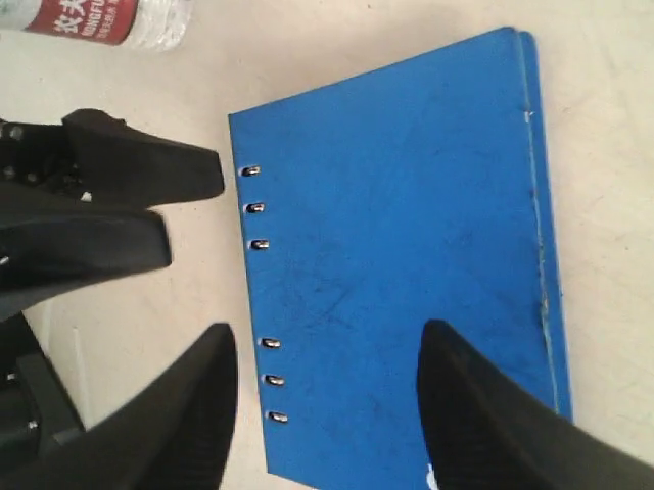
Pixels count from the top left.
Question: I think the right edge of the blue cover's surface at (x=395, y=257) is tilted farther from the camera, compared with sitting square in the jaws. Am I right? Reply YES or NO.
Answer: NO

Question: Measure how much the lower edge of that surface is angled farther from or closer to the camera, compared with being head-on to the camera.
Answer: 9° farther from the camera

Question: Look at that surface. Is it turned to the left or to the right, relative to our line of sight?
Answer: to the left

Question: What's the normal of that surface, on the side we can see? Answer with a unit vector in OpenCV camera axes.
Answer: (-0.65, 0.11, -0.75)

